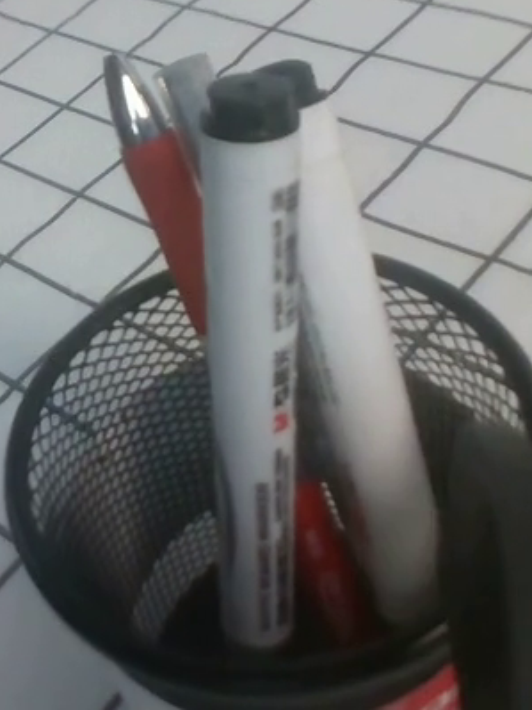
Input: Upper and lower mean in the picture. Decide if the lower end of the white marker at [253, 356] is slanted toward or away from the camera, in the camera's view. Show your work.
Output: Ends: lower [263, 648]; upper [245, 75]
Axis, upper to lower (right, down, forward): x=0.02, y=0.91, z=0.42
Result: away from the camera
